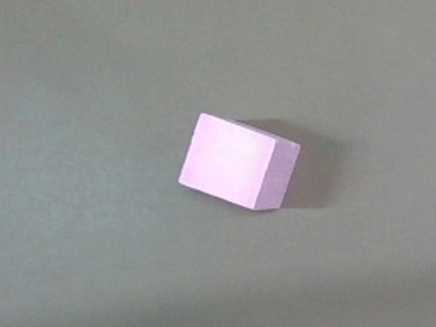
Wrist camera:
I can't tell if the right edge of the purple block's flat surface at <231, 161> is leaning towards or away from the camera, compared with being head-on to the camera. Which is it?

towards

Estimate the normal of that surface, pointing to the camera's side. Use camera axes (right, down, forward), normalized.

x=-0.42, y=-0.04, z=-0.91

